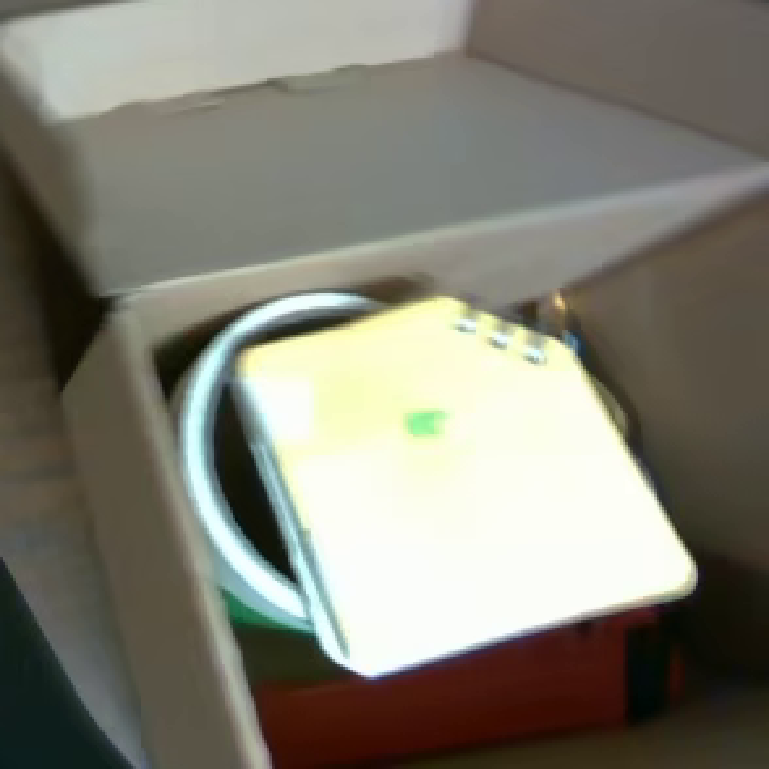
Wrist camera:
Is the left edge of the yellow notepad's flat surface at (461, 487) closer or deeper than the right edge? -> closer
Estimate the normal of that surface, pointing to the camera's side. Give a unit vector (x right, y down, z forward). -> x=0.34, y=-0.26, z=-0.90
